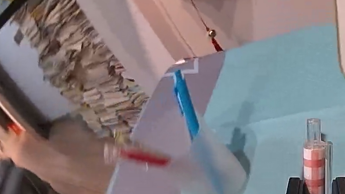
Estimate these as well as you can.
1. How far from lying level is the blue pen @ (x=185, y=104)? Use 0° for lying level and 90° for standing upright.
56 deg.
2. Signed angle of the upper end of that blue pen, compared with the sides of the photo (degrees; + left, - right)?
17
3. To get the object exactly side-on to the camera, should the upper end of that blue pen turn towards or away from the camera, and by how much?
Turn it away from the camera by 5 deg.
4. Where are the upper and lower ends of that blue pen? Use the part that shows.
(x=176, y=70) and (x=197, y=138)
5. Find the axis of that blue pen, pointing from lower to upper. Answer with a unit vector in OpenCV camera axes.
(-0.31, -0.95, -0.04)
